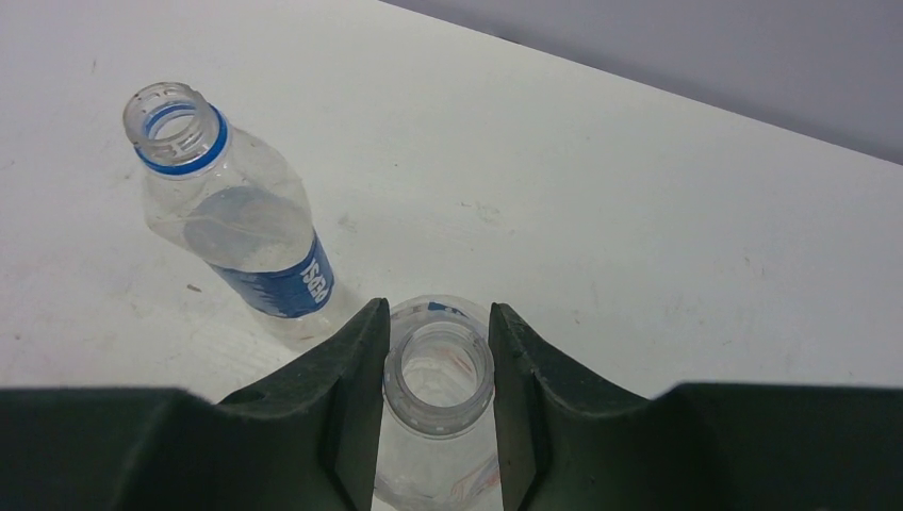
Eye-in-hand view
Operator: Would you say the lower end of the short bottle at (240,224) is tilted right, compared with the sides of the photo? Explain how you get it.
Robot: Ends: lower (326,337); upper (140,90)
Result: Yes.
